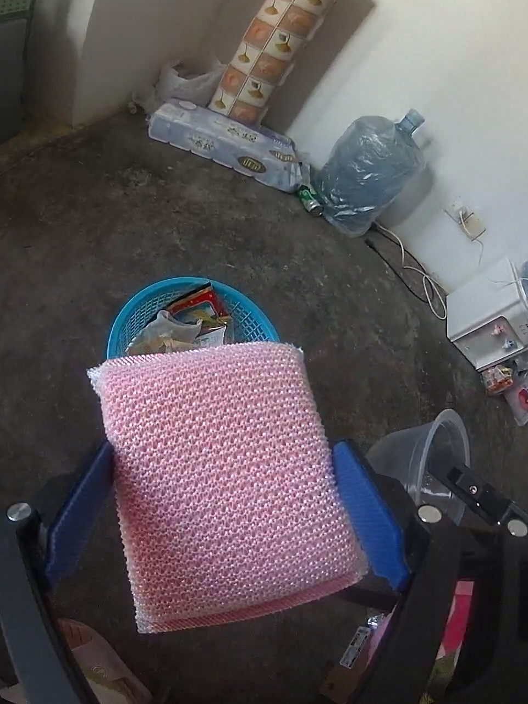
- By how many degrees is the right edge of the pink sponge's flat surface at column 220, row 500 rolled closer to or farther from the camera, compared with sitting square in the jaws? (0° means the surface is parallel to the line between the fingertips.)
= Farther from the camera by 2°.
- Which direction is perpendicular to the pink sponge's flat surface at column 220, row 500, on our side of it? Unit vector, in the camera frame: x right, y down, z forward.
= (0.16, -0.46, -0.87)
